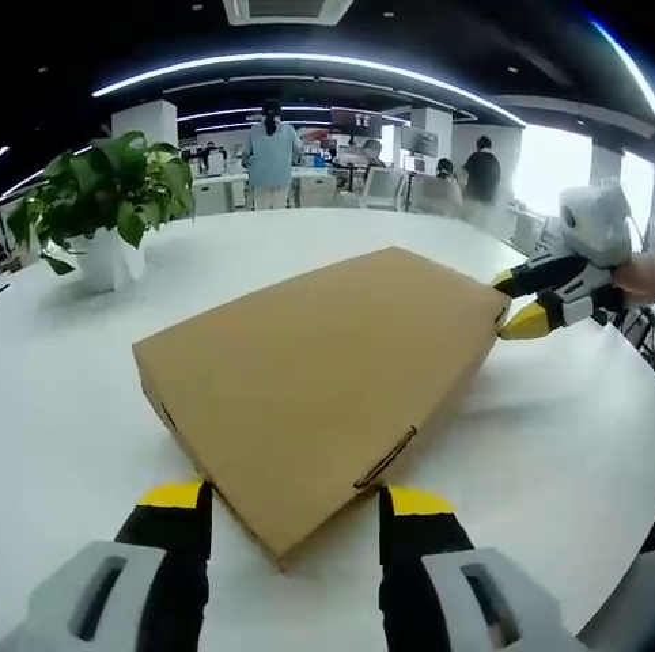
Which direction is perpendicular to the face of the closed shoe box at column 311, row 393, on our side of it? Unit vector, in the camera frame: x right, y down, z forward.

x=0.08, y=-0.81, z=-0.58

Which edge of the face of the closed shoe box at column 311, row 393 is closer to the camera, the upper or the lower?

Lower

